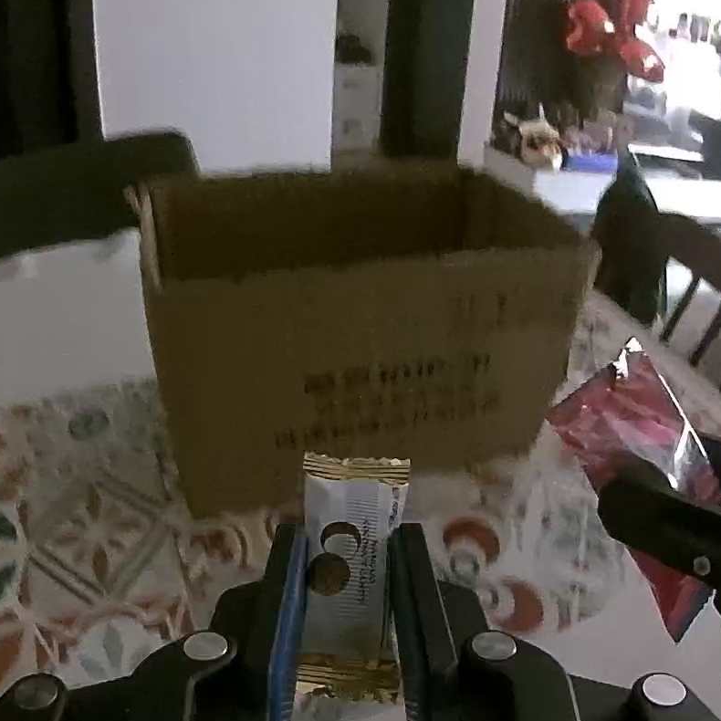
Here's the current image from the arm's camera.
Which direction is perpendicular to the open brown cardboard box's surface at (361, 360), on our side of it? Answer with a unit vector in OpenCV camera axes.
[0.31, 0.60, -0.74]
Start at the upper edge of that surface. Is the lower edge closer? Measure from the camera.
no
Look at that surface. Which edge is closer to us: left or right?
the left edge
